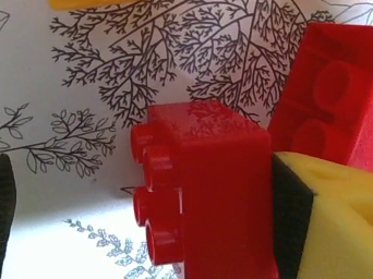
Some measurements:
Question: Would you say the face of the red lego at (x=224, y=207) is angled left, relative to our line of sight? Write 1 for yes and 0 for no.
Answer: 0

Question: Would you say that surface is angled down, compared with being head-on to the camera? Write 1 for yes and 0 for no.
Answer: 1

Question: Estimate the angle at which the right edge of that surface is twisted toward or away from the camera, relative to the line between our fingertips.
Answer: Away by 2°.

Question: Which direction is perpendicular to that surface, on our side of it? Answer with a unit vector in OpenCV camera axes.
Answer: (0.16, 0.27, -0.95)

